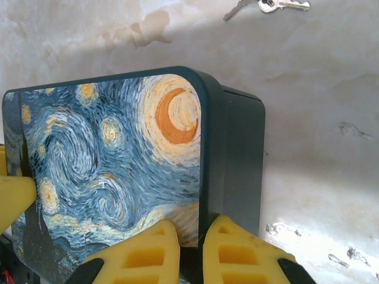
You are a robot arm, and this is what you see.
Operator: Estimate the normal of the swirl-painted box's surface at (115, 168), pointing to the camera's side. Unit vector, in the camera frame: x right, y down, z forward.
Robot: [-0.54, 0.08, -0.84]
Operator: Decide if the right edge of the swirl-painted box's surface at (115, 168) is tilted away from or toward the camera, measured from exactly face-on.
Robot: toward
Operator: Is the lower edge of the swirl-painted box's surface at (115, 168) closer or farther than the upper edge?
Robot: farther
